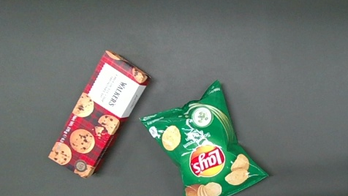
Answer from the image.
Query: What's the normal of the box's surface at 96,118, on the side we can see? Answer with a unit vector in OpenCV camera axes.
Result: (-0.18, 0.06, -0.98)
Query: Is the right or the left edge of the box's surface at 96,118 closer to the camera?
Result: right
